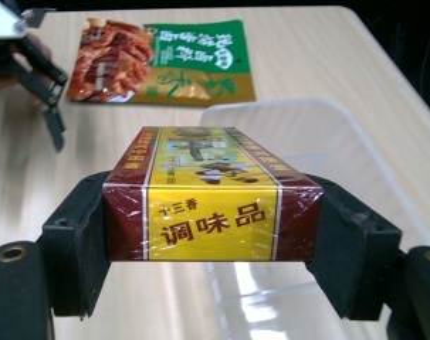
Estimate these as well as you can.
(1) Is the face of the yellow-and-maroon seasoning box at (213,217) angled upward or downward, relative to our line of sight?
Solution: down
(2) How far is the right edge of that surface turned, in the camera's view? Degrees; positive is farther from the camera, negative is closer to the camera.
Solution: 9
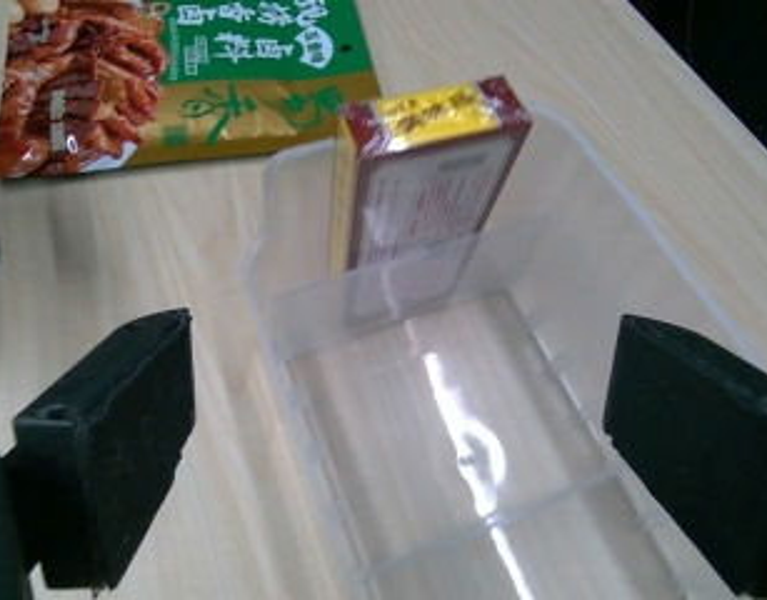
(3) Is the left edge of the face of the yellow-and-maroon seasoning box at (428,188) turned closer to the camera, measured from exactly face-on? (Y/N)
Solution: Y
